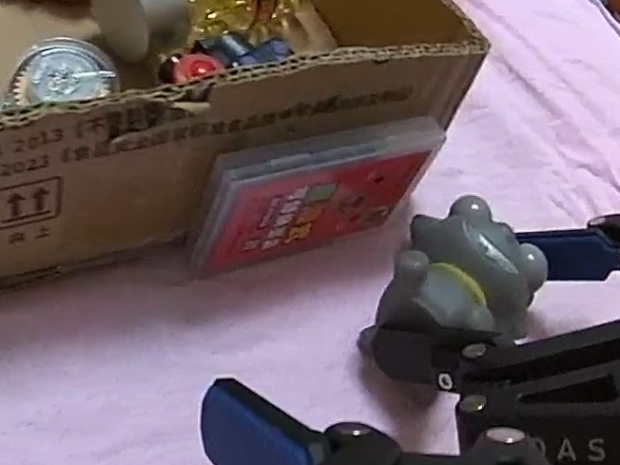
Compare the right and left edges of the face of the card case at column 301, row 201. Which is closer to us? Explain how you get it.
Normal (right, down, forward): (0.45, 0.79, -0.41)
Result: left
